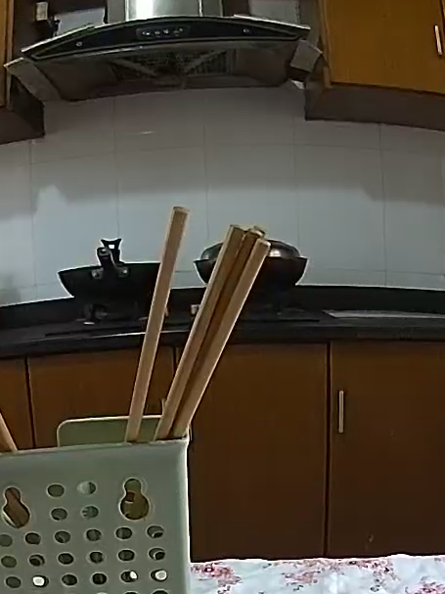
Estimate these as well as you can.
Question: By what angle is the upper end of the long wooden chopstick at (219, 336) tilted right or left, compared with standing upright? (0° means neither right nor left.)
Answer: right by 25°

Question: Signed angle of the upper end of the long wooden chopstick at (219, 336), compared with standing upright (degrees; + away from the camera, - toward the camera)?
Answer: -20

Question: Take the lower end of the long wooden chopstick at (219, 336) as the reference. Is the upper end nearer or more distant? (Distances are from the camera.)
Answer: nearer

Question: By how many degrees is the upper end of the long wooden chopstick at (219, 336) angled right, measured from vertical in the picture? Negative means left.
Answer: 24

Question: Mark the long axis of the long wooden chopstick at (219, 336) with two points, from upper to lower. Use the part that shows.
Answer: (265, 237) and (175, 436)

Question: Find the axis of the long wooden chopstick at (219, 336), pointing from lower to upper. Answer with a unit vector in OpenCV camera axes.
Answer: (0.38, -0.88, -0.30)

